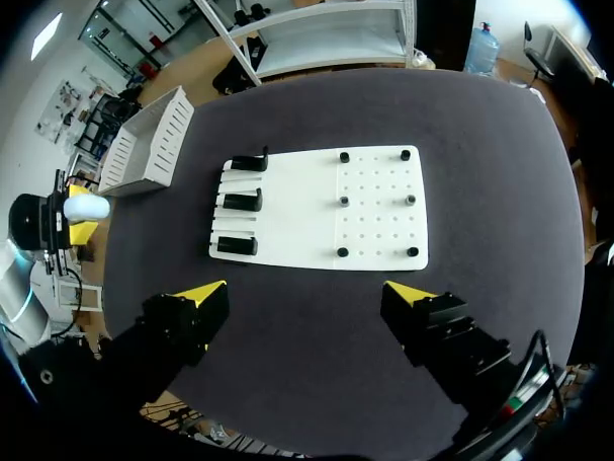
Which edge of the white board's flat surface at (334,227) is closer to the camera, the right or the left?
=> the right edge
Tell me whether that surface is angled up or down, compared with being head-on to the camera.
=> up
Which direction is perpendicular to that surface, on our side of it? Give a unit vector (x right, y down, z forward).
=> (-0.29, -0.18, -0.94)
